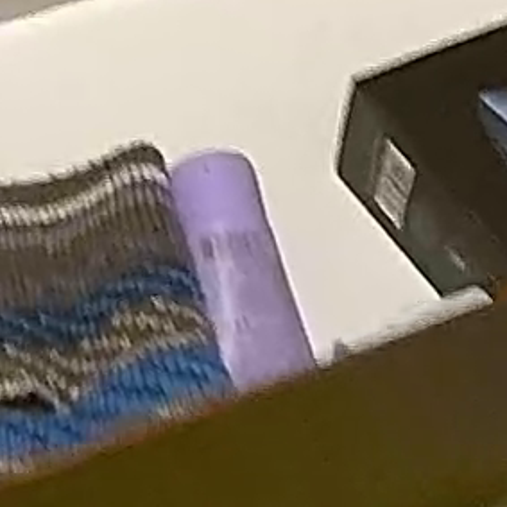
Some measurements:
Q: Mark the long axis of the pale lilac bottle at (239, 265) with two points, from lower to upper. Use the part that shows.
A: (274, 381) and (205, 149)
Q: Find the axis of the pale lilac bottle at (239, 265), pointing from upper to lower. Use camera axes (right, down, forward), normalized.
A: x=0.26, y=0.86, z=-0.45
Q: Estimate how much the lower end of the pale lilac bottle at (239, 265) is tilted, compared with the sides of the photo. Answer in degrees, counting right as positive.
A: 17
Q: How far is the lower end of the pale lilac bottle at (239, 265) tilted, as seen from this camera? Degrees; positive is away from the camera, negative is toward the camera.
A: -26
